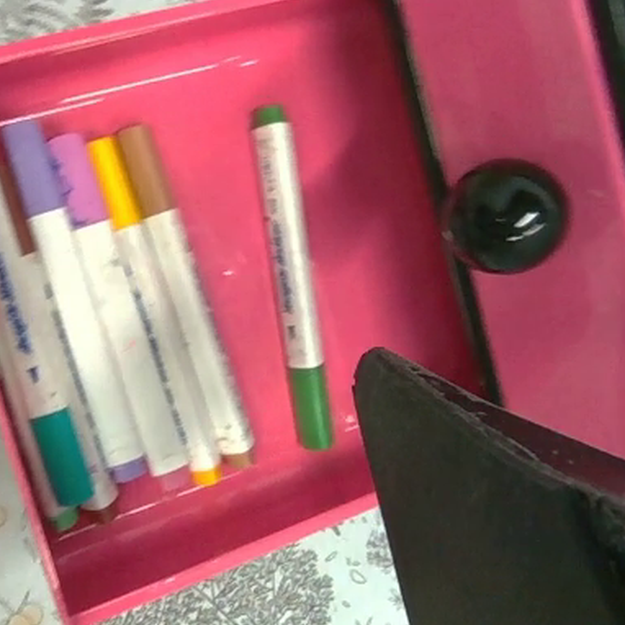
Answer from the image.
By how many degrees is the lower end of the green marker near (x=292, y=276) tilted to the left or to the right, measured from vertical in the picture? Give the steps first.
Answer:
Ends: lower (x=316, y=450); upper (x=269, y=105)
Result: 8° to the right
